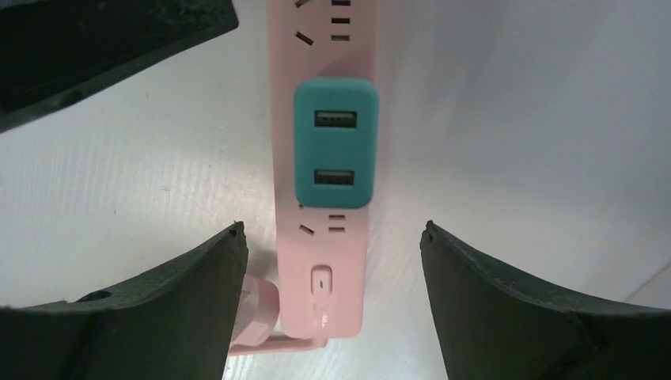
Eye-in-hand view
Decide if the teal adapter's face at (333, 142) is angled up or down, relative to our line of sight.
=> Down.
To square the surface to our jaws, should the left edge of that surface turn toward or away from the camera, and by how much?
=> 0 degrees.
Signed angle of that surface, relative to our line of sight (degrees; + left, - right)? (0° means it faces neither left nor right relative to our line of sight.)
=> 1
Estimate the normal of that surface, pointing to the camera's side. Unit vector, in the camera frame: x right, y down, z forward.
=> (-0.01, 0.31, -0.95)
